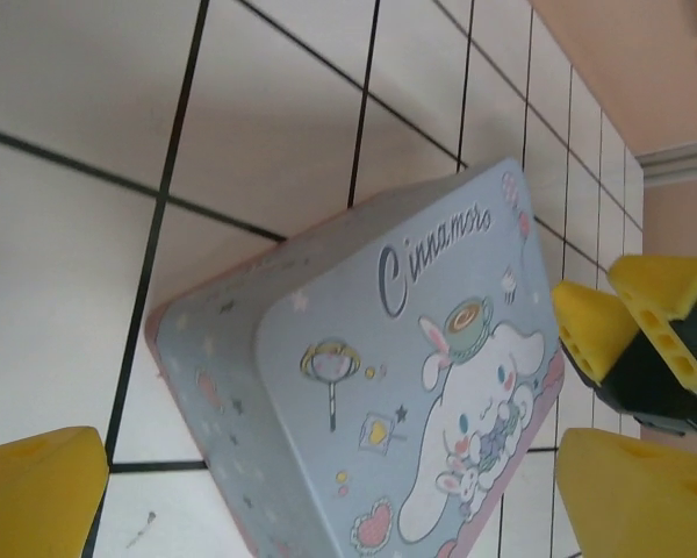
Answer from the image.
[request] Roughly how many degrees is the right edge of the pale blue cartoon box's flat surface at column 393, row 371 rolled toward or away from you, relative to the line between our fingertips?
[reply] 42° away from me.
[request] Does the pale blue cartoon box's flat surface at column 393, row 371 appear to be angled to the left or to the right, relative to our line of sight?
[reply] To the right.
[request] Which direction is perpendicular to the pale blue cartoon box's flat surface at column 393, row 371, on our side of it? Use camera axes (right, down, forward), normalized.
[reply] (0.70, -0.03, -0.71)
